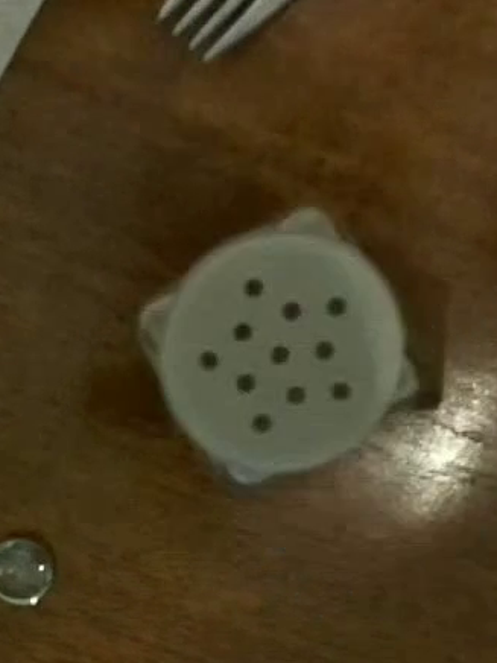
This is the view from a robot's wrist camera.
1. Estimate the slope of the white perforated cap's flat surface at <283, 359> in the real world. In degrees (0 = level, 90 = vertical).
6°
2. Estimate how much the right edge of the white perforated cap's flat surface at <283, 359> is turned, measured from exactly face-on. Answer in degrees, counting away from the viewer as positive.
-3
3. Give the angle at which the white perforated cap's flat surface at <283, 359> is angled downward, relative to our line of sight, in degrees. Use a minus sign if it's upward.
5
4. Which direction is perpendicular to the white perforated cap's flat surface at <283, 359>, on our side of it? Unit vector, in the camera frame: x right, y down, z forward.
x=-0.08, y=0.06, z=-1.00
